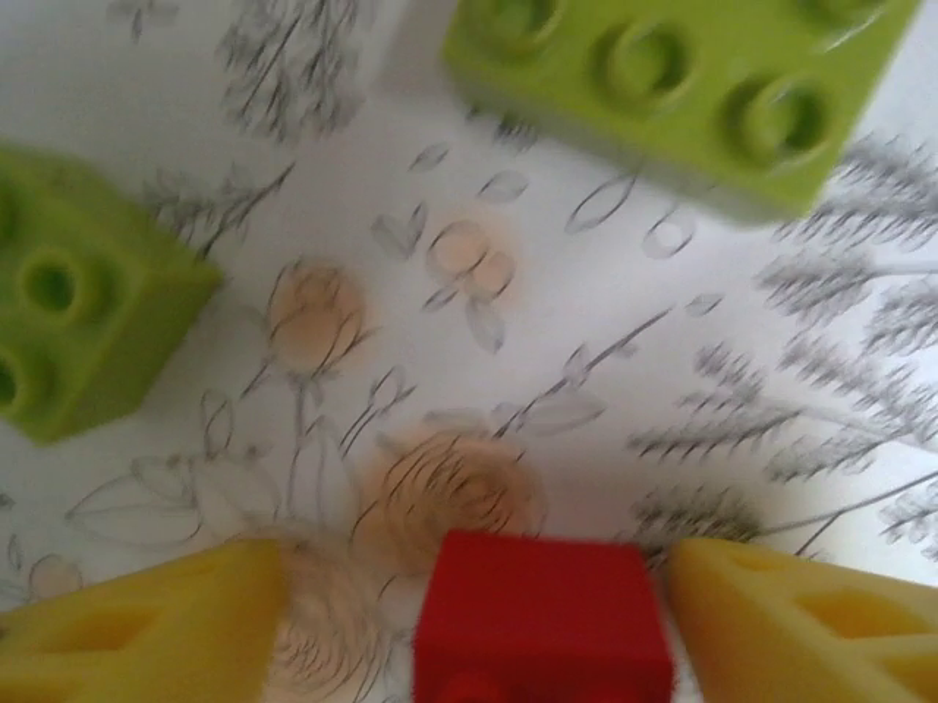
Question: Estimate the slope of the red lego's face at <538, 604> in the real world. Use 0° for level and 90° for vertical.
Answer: 87°.

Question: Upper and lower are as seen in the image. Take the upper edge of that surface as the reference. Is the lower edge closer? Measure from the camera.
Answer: Yes.

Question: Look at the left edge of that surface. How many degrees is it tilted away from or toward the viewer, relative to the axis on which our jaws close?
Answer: 2° toward.

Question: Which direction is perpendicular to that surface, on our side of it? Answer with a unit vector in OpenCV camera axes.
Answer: (0.02, -0.98, -0.20)

